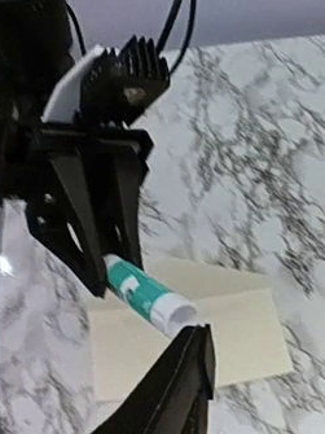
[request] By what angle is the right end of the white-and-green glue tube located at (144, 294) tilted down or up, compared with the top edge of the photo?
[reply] 38 degrees down
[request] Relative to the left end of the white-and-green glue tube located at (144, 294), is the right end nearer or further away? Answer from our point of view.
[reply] nearer
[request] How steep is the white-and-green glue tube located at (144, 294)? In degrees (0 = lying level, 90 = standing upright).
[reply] 26 degrees
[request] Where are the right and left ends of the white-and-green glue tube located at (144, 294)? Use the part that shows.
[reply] (188, 328) and (102, 259)
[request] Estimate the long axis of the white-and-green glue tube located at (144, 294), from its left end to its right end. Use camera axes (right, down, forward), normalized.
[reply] (0.52, 0.27, -0.81)
